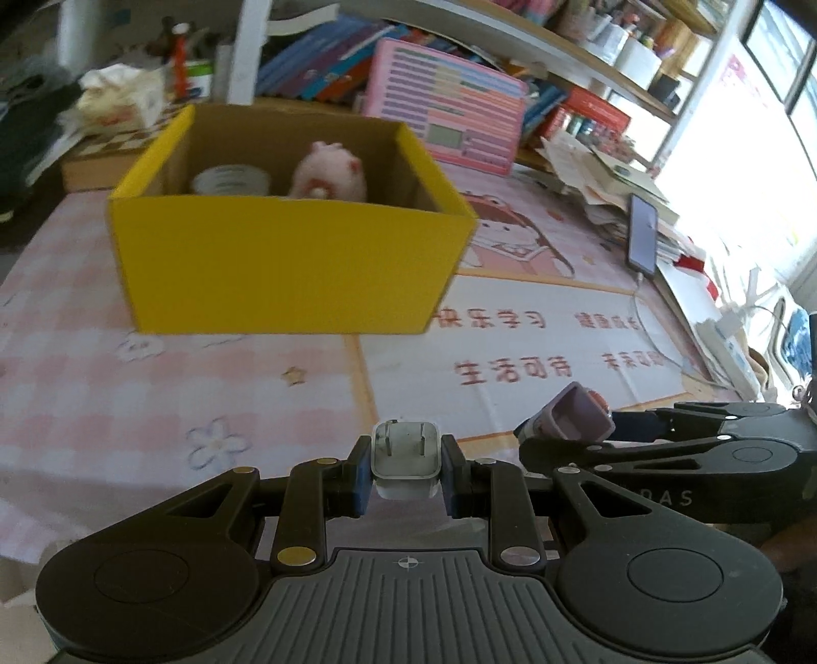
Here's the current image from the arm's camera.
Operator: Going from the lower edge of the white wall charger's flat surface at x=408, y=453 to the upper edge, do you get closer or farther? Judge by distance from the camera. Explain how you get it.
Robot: Normal (right, down, forward): x=-0.01, y=-0.53, z=-0.85
Result: Farther
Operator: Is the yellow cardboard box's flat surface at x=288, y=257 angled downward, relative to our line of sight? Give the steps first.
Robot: Normal (right, down, forward): x=0.24, y=0.76, z=-0.61
Result: Yes
